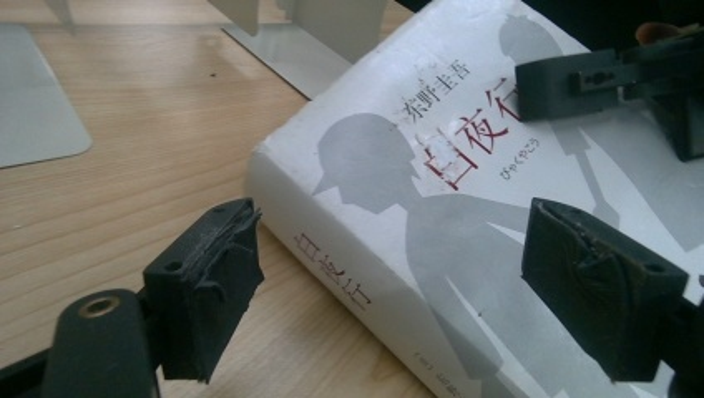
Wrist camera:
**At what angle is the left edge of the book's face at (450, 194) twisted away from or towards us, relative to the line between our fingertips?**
4° towards.

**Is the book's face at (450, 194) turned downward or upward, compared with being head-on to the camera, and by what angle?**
21° up.

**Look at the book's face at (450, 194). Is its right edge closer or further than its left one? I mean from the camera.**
Further.

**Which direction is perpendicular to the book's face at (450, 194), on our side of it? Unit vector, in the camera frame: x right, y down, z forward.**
[0.07, -0.34, -0.94]

